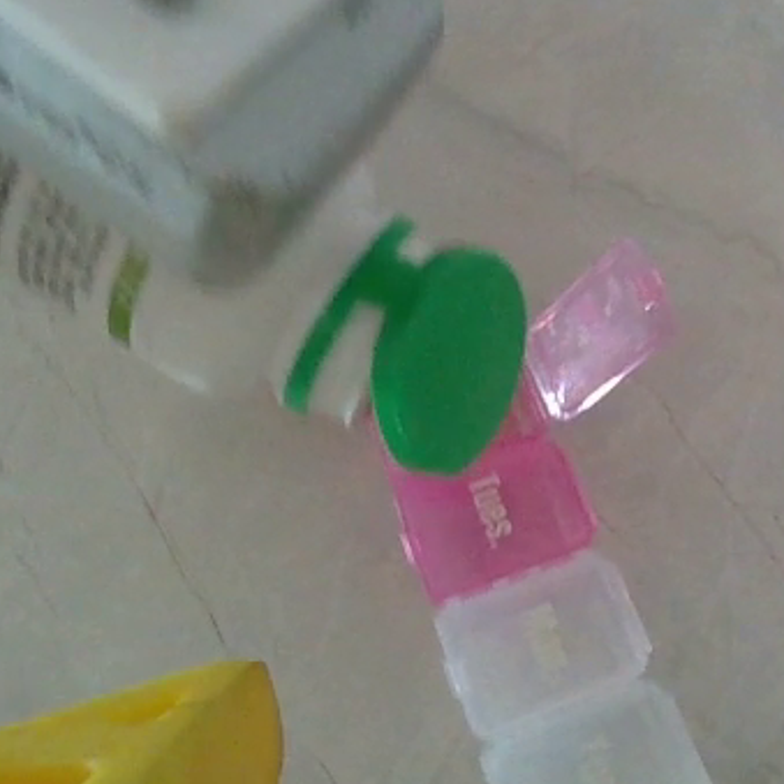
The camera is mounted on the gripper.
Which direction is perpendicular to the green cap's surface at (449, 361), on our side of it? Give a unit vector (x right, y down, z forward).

(0.71, 0.23, -0.67)

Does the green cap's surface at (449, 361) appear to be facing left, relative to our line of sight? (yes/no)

no

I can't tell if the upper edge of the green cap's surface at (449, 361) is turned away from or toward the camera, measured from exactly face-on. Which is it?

toward

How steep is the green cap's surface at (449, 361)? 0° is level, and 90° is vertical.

66 degrees

